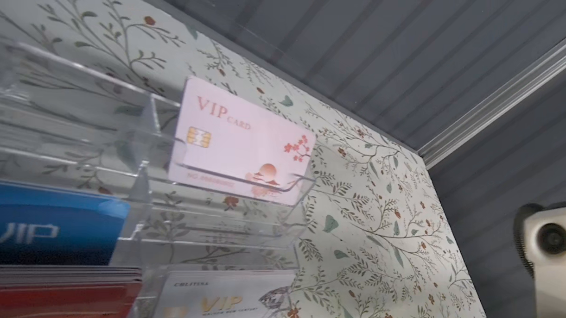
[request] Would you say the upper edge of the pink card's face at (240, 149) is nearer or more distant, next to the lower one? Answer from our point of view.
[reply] Nearer.
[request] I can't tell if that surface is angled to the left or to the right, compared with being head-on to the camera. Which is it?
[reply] Right.
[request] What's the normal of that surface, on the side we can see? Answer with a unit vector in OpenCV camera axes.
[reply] x=0.44, y=0.24, z=-0.86
